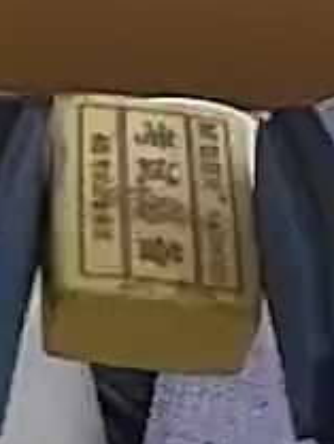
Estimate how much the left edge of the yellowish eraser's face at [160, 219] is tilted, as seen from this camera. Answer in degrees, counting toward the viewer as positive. 6
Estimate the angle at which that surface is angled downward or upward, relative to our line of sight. Up by 34°.
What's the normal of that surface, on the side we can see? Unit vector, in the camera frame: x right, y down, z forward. (0.08, -0.55, -0.83)
